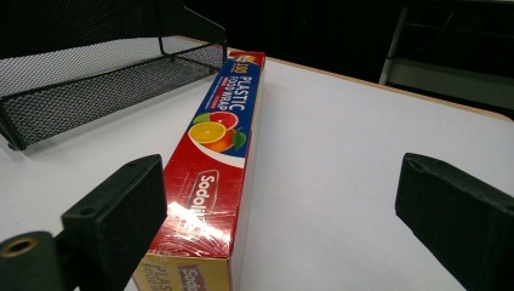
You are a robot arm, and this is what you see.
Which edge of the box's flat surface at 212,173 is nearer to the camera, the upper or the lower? lower
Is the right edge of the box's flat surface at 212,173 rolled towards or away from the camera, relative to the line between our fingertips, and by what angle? away by 1 degree
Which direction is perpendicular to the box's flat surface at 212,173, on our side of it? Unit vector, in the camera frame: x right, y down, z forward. x=0.03, y=-0.81, z=-0.58
